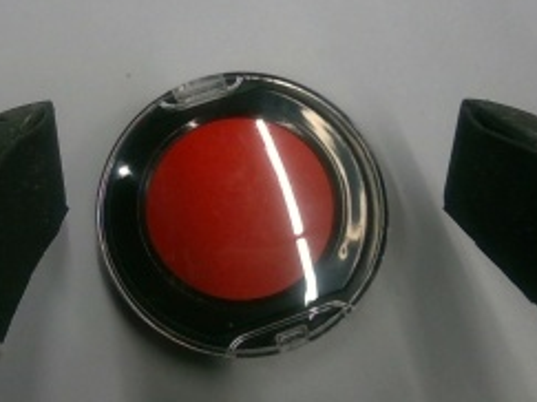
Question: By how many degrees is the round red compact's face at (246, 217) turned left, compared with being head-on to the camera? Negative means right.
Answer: -1

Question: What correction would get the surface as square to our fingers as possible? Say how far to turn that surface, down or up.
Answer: turn it down by 39°

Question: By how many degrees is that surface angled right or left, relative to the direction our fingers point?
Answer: left by 3°

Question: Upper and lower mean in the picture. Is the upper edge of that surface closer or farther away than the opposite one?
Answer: farther away

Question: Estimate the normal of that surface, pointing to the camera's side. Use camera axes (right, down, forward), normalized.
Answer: x=0.06, y=-0.24, z=-0.97

